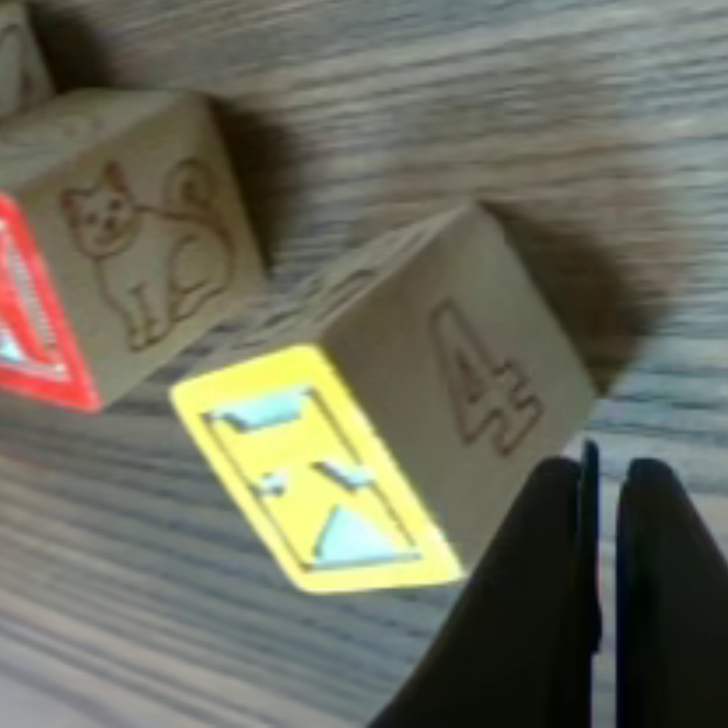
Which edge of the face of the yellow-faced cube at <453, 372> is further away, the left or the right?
Right

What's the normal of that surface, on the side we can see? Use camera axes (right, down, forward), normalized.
x=0.62, y=-0.12, z=-0.78

